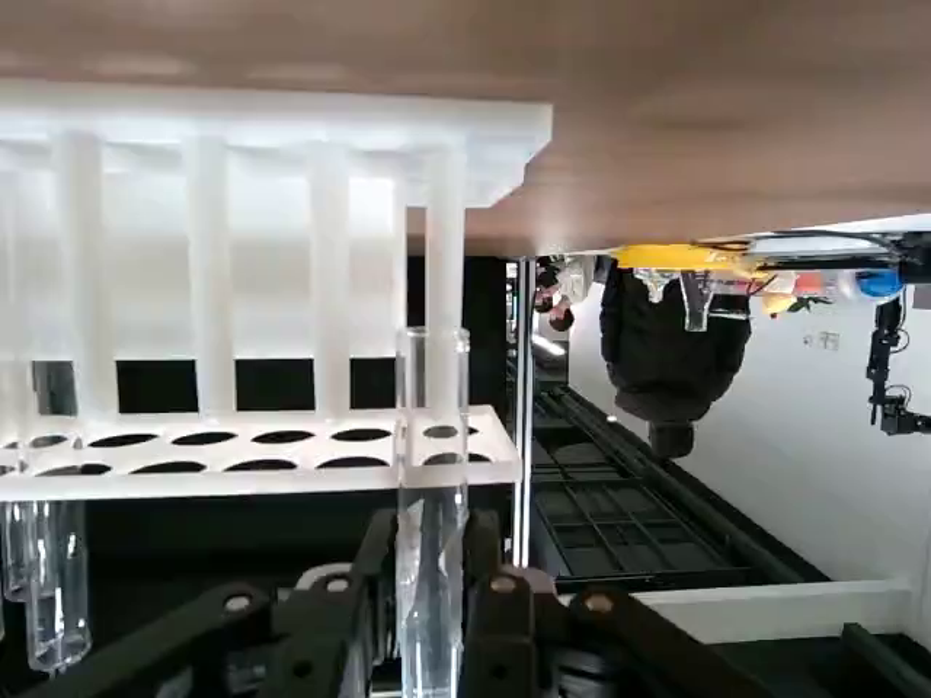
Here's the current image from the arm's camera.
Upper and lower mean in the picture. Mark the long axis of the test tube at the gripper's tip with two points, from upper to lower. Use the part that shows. (433,328) and (424,697)
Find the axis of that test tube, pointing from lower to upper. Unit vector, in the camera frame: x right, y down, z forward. x=0.03, y=-1.00, z=-0.03
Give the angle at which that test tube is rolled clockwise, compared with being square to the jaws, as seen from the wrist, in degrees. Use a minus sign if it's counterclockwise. 2
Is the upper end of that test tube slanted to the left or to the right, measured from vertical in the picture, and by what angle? 1° to the right
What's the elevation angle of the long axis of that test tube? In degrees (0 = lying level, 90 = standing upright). 84°
